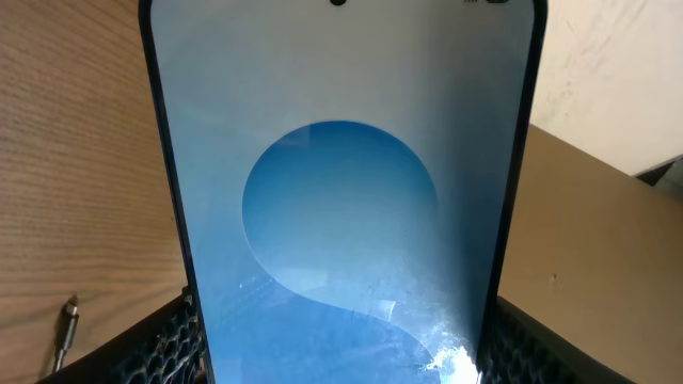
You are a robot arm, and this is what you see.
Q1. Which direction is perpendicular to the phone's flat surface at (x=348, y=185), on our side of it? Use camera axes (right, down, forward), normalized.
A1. (-0.05, 0.32, -0.95)

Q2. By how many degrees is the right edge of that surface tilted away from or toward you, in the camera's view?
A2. 2 degrees toward

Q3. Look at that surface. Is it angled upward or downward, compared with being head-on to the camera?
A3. down

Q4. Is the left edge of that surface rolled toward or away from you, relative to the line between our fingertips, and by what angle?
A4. 2 degrees away

